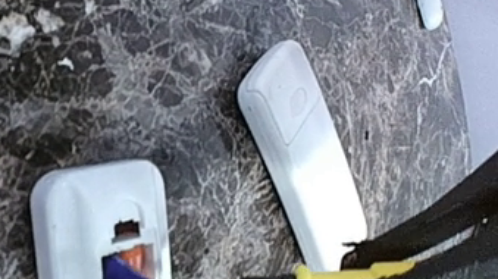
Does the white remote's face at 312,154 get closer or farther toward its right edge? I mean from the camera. farther
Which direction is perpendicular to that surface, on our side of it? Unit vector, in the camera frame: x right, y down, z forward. (0.79, -0.07, -0.61)
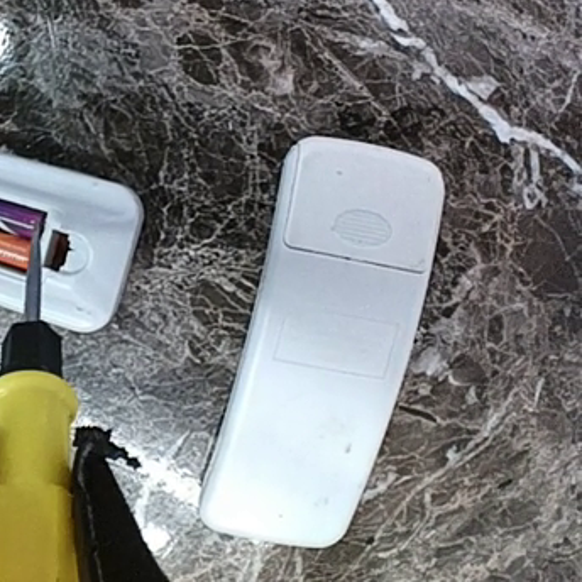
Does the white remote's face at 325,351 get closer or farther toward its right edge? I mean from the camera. farther
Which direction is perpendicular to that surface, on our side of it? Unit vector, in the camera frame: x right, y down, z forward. (0.14, 0.15, -0.98)
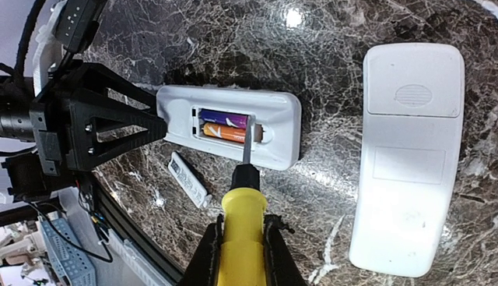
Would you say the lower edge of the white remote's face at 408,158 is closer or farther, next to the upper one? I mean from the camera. farther
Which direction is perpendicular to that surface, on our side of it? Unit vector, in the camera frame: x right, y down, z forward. (-0.58, 0.23, -0.78)
